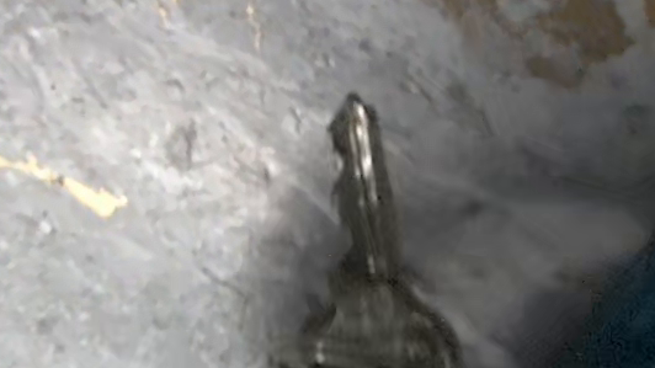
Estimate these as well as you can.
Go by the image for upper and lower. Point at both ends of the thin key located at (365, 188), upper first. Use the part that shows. (351, 95) and (379, 284)
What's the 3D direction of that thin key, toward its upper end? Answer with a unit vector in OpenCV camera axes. [-0.15, -0.93, -0.34]
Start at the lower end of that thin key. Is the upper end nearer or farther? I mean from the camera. Nearer.
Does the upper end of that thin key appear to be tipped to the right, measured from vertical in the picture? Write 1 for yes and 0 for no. 0
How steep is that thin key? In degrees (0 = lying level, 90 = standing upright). 0°.
